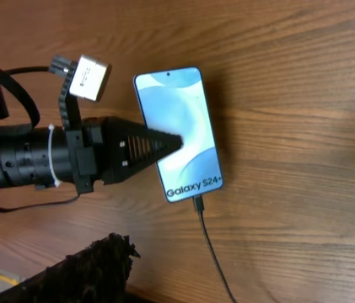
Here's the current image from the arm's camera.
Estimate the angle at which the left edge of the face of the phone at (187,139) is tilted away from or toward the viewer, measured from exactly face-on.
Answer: 7° toward.
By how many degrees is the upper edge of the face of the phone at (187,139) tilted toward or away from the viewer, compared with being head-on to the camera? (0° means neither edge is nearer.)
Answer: 8° toward.
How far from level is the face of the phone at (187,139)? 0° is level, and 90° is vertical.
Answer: 45°.
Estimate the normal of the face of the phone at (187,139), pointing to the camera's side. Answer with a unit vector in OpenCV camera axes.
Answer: x=0.10, y=0.18, z=-0.98
